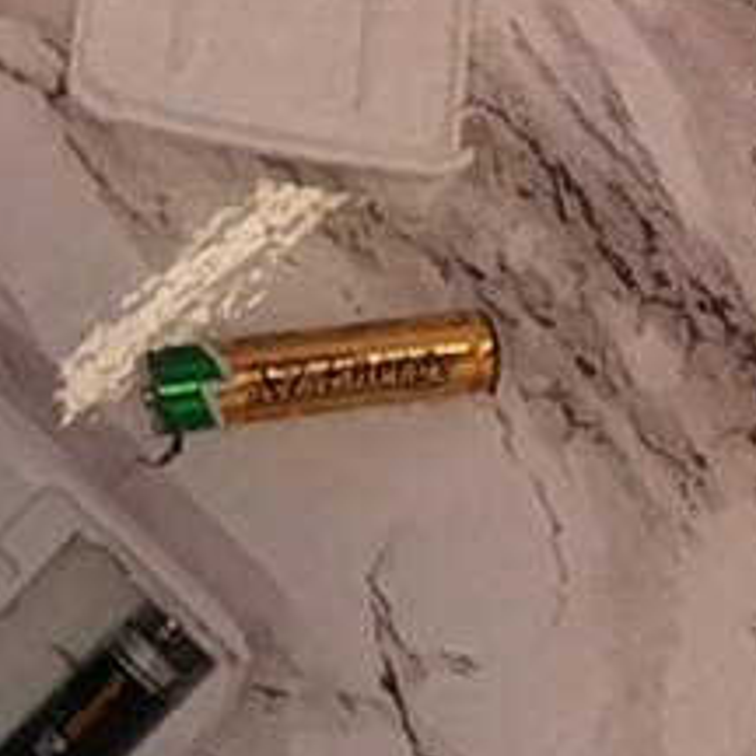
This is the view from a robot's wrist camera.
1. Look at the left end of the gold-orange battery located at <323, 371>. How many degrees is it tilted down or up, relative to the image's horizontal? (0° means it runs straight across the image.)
Down by 5°
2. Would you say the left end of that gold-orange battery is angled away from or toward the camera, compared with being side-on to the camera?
Toward
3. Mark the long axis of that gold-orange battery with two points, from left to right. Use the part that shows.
<147, 389> and <501, 357>
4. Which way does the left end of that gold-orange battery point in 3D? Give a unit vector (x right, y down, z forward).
(-0.95, 0.09, -0.31)
